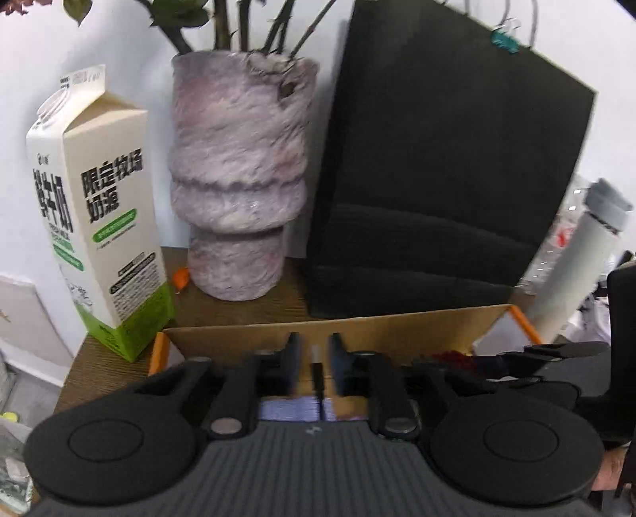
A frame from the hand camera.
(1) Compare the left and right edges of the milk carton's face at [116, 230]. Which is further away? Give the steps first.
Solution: Normal (right, down, forward): (0.93, 0.30, -0.18)
Result: The right edge
